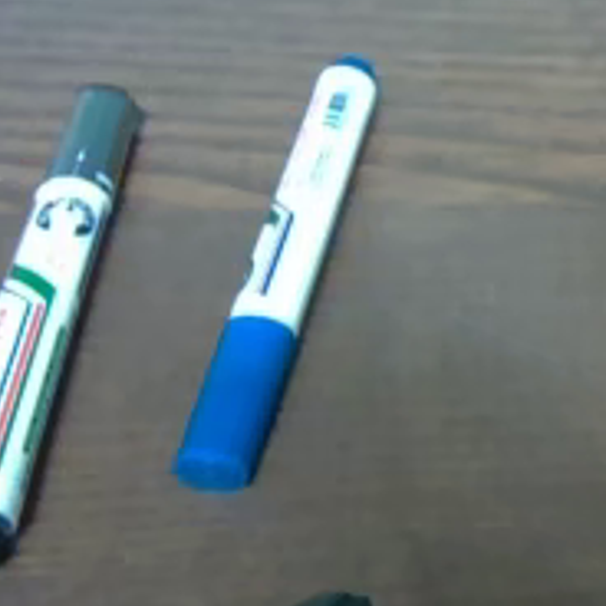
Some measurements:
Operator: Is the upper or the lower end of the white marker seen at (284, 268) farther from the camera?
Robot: Upper
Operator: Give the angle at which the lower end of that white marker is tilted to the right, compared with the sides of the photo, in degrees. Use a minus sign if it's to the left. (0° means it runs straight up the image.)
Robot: -20
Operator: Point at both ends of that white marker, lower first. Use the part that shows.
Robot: (206, 490) and (359, 58)
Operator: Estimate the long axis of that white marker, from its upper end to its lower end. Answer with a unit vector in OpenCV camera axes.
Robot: [-0.22, 0.77, -0.60]
